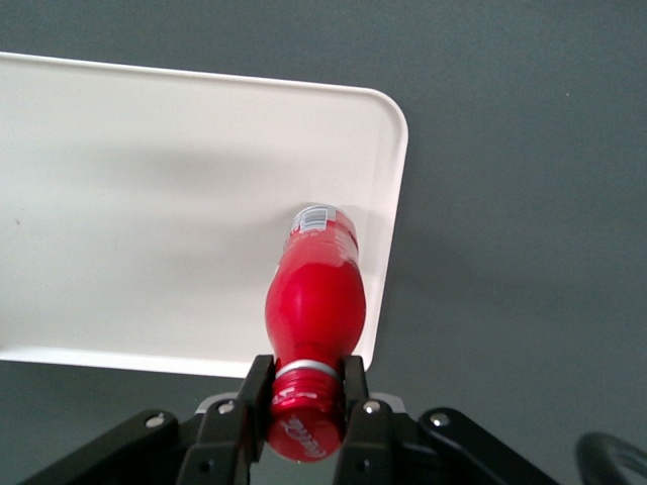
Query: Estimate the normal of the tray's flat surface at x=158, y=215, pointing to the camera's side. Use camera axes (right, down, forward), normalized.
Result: (0.00, 0.38, -0.93)
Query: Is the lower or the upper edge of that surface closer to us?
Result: upper
